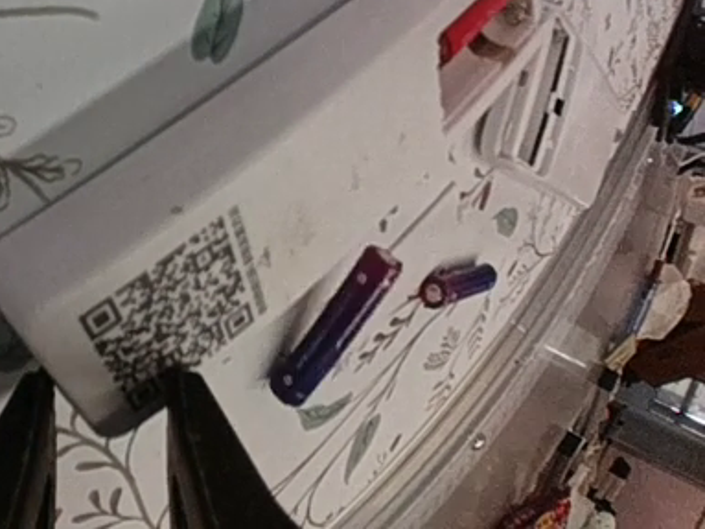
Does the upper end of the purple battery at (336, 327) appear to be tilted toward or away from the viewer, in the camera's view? Toward
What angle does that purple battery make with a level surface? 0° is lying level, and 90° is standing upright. 11 deg
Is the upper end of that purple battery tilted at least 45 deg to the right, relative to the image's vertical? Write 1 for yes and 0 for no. 0
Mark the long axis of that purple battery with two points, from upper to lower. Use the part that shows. (388, 251) and (280, 400)
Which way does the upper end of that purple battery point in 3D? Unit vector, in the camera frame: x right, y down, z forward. (0.54, -0.82, -0.20)
